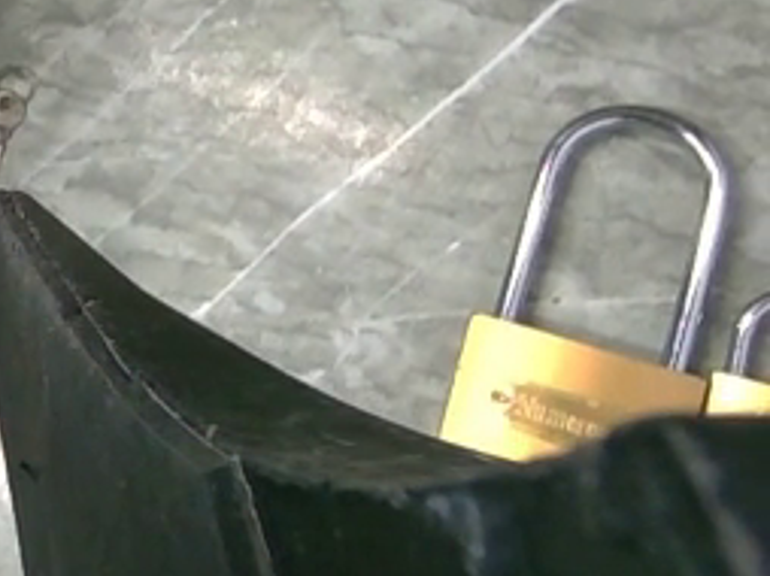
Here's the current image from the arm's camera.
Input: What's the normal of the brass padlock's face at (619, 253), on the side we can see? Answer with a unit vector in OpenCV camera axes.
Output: x=-0.14, y=-0.07, z=-0.99
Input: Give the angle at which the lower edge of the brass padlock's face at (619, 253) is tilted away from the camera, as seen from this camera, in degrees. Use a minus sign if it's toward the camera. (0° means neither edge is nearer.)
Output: -5
